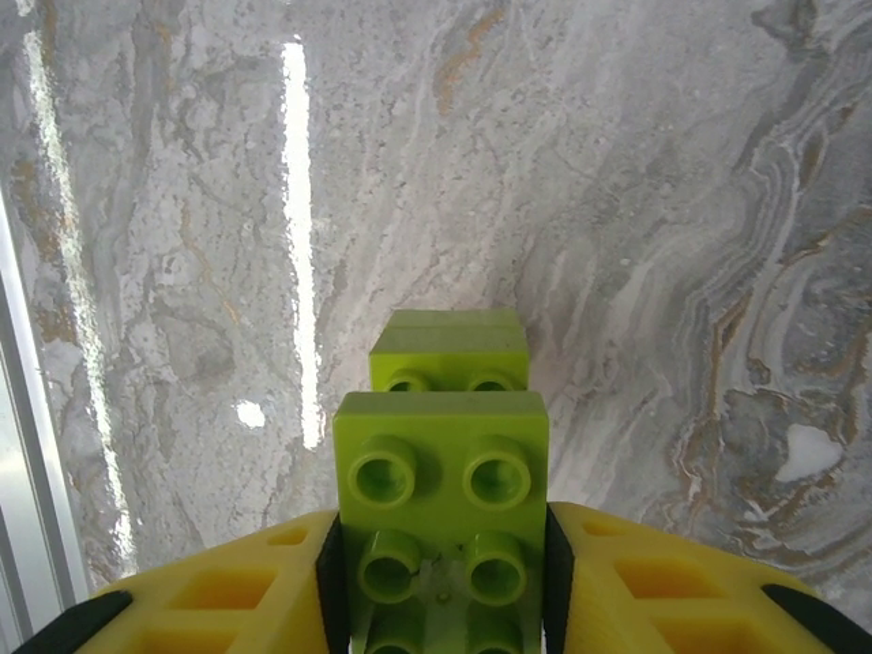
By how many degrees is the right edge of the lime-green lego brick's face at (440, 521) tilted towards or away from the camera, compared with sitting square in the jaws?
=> towards by 2 deg
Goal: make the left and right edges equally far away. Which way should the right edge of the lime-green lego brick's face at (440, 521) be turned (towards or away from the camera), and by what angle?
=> turn it away from the camera by 2 deg
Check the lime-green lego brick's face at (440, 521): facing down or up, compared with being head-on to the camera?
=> down
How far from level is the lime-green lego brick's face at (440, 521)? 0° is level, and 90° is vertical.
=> 9 deg
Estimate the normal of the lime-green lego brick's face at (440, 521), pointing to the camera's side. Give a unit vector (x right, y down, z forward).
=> x=-0.04, y=0.20, z=-0.98
